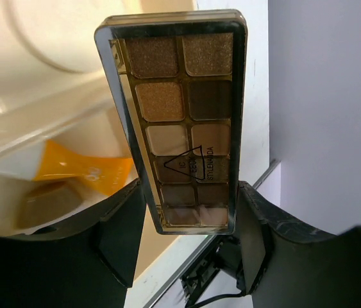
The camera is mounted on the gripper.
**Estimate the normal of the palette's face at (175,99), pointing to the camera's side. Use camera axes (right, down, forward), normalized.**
x=-0.10, y=0.65, z=-0.76

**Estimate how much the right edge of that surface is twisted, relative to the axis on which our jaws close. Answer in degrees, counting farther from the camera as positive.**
-2

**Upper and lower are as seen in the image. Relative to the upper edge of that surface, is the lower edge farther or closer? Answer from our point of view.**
Farther

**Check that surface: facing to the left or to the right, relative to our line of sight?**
Left

